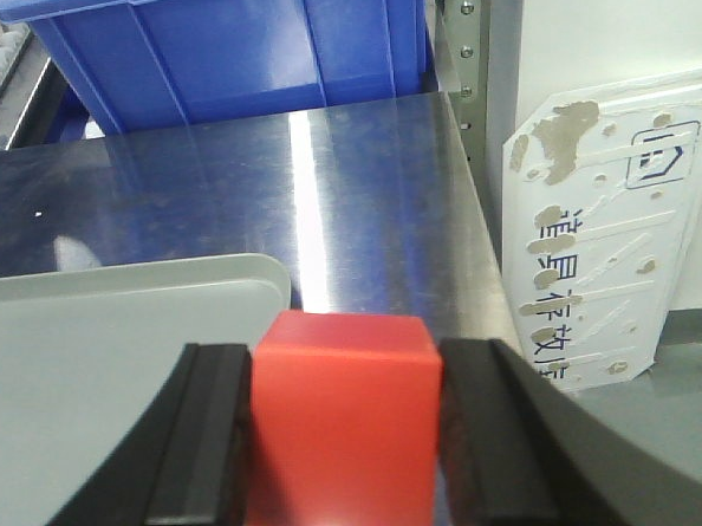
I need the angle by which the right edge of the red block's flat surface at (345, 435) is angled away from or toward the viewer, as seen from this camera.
1 degree away from the viewer

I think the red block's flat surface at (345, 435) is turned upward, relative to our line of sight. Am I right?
no

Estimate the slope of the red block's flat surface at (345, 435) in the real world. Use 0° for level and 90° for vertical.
58 degrees

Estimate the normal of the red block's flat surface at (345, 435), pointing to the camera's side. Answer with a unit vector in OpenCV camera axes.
[0.03, 0.21, -0.98]

